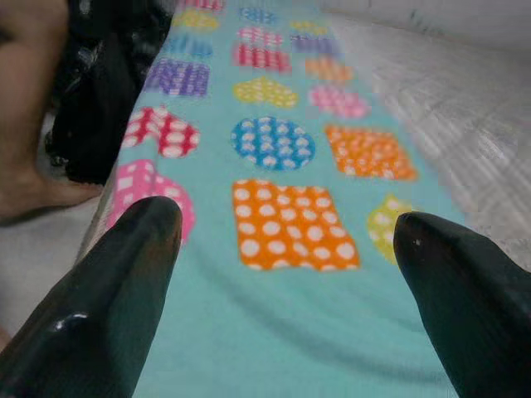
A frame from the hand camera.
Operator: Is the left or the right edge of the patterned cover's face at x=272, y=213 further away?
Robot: right
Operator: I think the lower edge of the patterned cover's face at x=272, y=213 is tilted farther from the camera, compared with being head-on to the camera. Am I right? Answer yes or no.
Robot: no
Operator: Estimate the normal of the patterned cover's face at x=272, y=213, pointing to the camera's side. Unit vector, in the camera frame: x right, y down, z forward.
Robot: (0.17, -0.72, -0.67)
